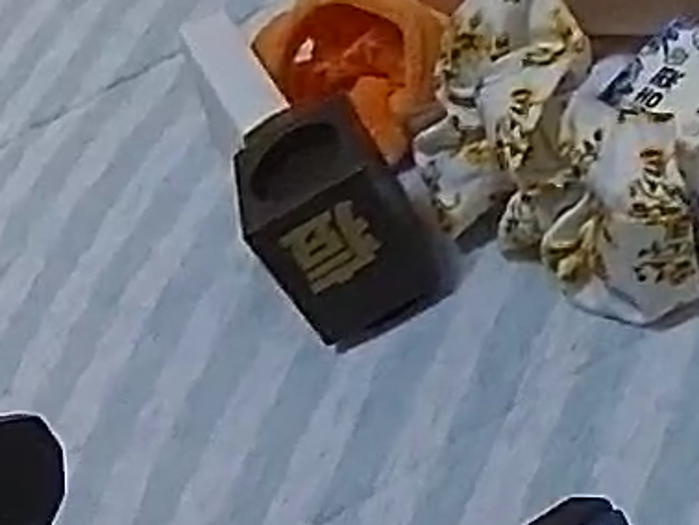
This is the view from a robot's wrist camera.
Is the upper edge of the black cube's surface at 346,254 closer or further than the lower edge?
closer
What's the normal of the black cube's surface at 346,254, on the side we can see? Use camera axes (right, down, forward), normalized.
[0.13, 0.59, -0.80]
